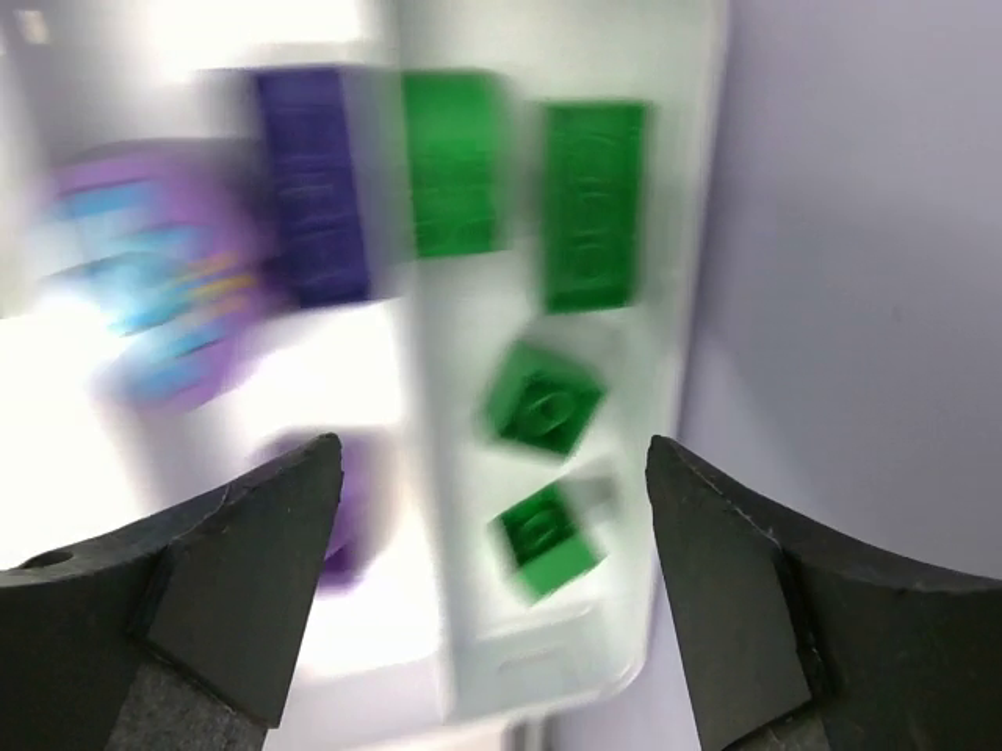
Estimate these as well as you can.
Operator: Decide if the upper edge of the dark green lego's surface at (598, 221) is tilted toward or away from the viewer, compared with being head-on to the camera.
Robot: toward the viewer
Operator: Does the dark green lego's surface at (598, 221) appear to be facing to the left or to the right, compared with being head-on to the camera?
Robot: to the right
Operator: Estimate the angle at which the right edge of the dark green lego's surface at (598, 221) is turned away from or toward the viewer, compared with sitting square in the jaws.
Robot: away from the viewer by 13 deg
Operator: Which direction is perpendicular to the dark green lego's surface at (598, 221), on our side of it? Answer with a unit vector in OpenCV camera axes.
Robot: (0.19, 0.44, -0.88)
